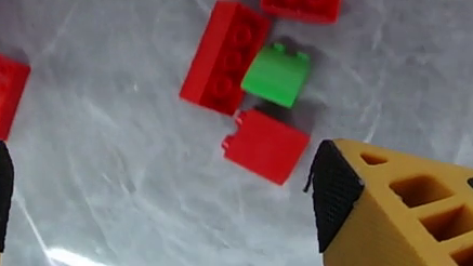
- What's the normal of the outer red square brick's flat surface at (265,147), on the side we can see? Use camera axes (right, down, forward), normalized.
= [-0.15, 0.02, -0.99]
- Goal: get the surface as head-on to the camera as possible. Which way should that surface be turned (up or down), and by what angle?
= turn it up by 3°
